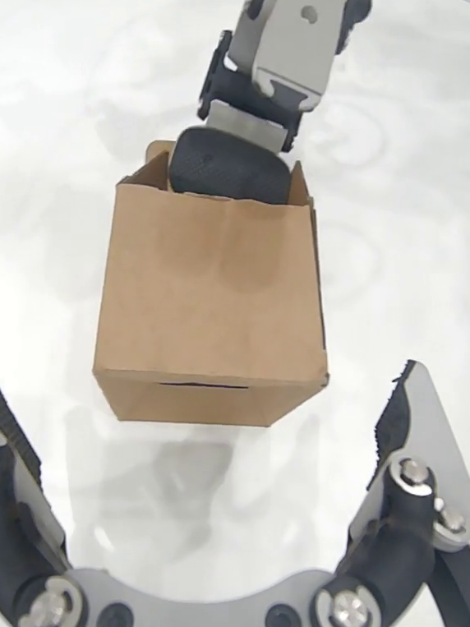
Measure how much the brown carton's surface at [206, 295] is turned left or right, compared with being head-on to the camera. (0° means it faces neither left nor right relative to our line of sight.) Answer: right by 8°
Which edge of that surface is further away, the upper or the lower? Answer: upper
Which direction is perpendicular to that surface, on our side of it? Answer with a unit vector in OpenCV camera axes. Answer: x=0.19, y=-0.43, z=-0.88
